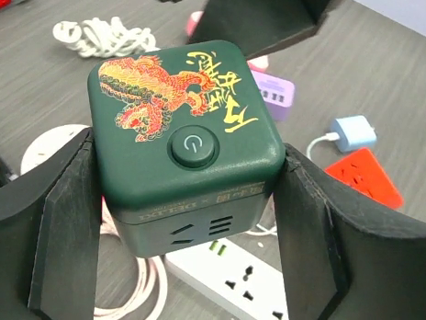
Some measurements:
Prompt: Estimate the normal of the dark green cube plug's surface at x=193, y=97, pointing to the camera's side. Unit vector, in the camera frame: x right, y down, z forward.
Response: x=0.07, y=-0.45, z=-0.89

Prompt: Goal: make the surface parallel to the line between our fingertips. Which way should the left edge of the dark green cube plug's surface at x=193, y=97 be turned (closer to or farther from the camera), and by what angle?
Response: Turn it farther from the camera by 3 degrees.

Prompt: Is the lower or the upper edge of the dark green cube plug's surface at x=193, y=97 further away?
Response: The upper edge.

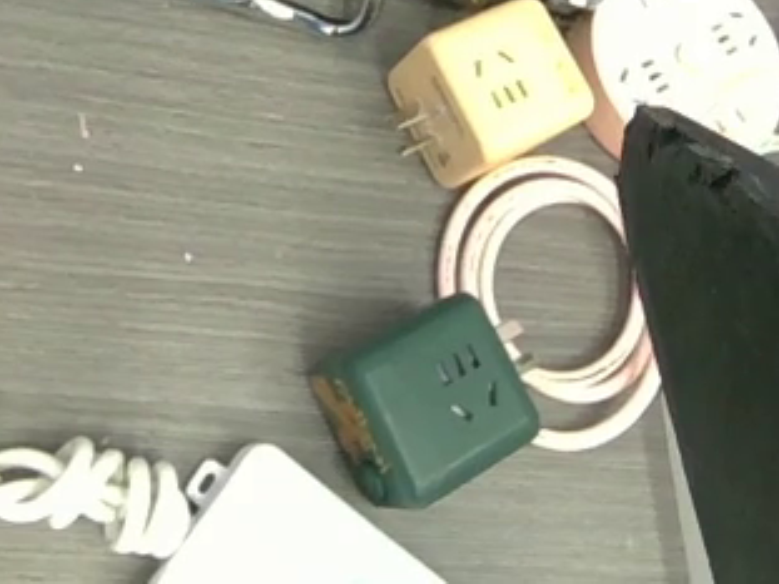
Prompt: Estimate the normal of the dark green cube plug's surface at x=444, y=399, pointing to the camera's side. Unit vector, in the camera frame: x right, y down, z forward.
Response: x=0.29, y=-0.15, z=-0.94

